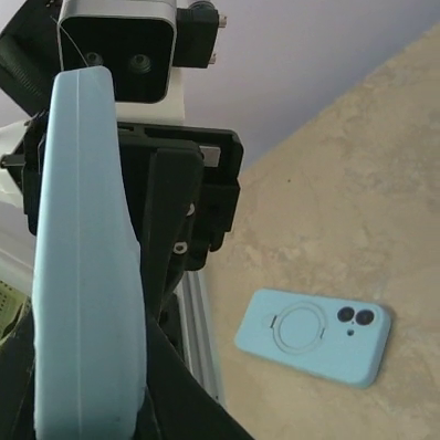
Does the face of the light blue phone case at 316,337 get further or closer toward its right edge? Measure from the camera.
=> closer
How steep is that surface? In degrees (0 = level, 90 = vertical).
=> 2 degrees
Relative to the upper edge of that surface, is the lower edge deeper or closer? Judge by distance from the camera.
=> closer
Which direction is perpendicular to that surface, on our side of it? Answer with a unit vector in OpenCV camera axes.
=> [-0.64, -0.55, -0.53]
